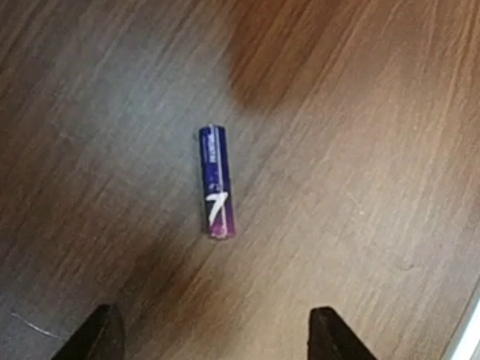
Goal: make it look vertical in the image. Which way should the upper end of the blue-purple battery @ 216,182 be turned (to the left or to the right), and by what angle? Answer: Turn it 5° to the right.
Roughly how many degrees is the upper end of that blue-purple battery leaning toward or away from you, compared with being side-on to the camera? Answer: 5° away from me.
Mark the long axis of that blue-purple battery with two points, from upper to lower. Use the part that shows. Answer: 211,125 and 222,238
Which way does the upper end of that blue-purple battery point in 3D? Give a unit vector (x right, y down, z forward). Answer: (-0.10, -0.99, 0.08)
